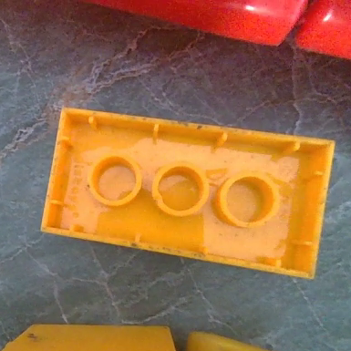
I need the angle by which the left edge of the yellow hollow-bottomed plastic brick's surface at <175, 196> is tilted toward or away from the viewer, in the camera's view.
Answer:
4° toward.
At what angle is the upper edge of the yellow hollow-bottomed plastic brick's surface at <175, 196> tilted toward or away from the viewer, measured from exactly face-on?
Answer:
4° away.
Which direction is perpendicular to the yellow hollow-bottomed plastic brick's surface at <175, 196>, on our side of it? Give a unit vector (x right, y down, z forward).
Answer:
(0.07, -0.12, -0.99)
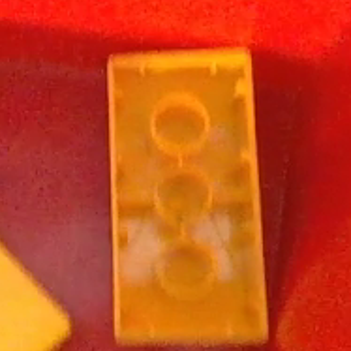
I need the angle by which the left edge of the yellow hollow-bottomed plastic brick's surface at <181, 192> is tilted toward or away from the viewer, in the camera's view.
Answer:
2° toward.
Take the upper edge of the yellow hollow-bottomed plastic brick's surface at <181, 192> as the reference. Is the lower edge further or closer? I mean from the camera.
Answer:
Closer.
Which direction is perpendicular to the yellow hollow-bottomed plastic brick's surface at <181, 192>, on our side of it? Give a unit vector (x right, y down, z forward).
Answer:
(0.03, -0.24, -0.97)
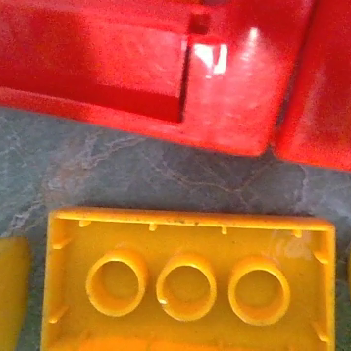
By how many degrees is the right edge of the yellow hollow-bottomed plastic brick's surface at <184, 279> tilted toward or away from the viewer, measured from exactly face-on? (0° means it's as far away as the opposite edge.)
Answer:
5° toward.
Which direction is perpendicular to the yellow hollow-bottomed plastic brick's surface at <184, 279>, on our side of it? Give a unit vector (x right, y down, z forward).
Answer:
(-0.11, 0.09, -0.99)
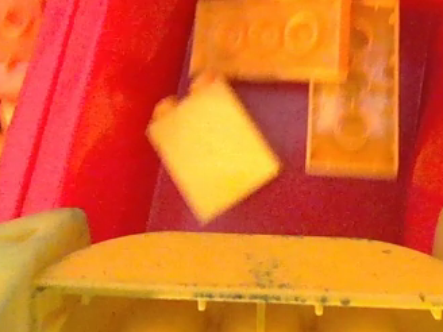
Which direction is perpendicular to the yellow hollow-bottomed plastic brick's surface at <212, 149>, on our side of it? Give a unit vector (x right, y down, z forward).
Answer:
(-0.17, 0.04, -0.99)
